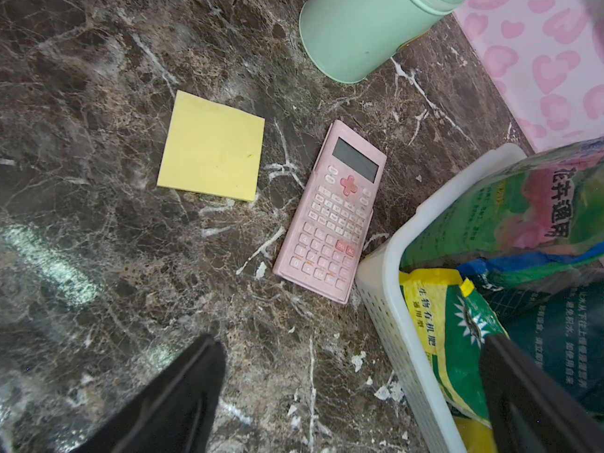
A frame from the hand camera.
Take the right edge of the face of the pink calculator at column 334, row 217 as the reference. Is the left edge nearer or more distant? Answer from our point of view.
Nearer
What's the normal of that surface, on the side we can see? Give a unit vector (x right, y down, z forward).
[0.43, -0.07, -0.90]
